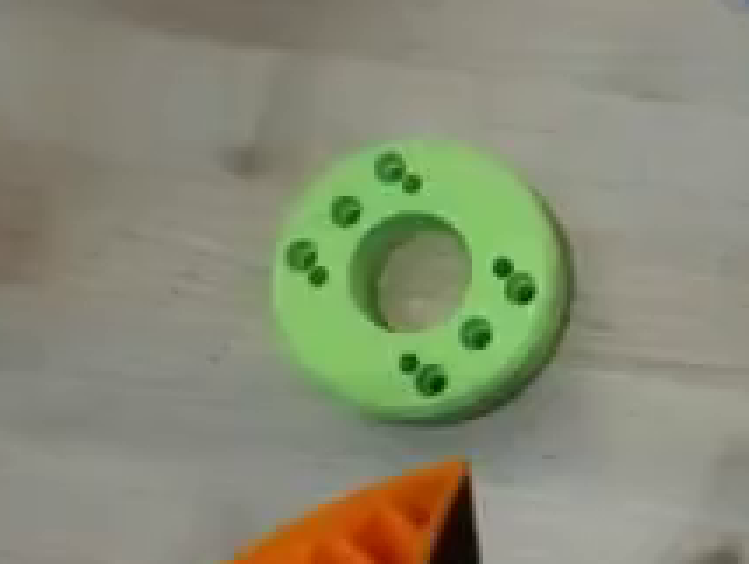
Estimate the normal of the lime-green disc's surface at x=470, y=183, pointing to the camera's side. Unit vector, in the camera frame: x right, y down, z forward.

[-0.32, -0.27, -0.91]

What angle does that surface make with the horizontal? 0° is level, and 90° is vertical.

0°

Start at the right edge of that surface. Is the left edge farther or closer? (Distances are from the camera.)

Farther

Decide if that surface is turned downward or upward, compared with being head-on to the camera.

Upward

